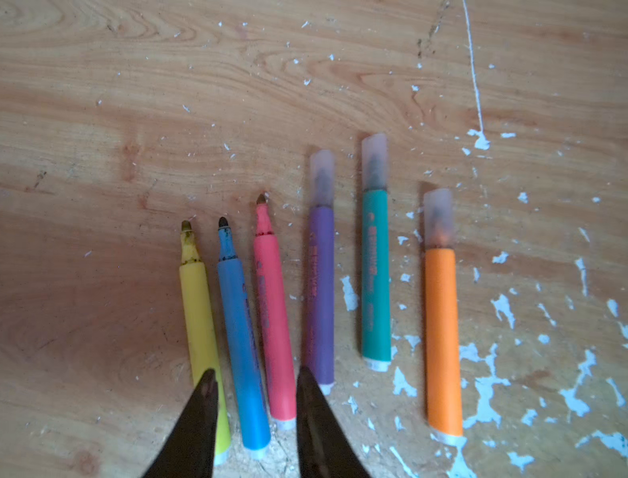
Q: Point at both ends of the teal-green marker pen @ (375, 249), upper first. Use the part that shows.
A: (373, 134) and (377, 371)
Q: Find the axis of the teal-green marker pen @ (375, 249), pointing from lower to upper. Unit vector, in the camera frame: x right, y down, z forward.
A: x=0.03, y=-0.98, z=0.19
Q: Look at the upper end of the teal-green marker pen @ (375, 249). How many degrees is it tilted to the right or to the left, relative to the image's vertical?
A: left by 1°
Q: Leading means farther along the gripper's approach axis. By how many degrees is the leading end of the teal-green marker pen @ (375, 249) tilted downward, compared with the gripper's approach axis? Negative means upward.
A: -52
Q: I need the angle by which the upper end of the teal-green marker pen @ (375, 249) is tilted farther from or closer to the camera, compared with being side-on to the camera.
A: farther by 10°
